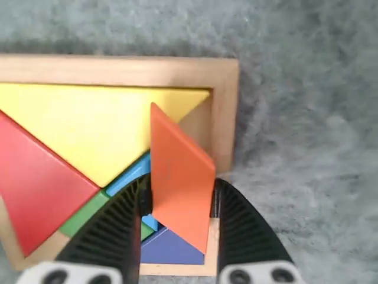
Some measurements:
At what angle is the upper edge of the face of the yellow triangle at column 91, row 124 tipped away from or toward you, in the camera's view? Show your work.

Normal (right, down, forward): x=-0.05, y=0.44, z=-0.90
Result: toward by 24°

